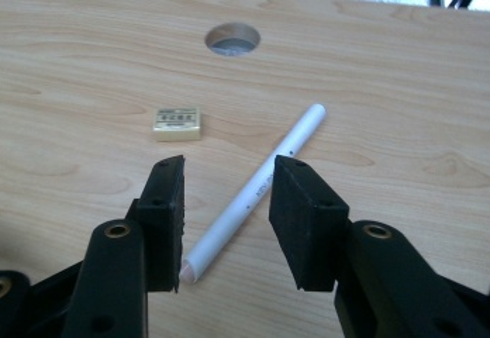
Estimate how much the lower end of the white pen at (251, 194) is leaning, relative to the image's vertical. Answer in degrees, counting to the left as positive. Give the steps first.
Ends: lower (181, 280); upper (321, 106)
Result: 39

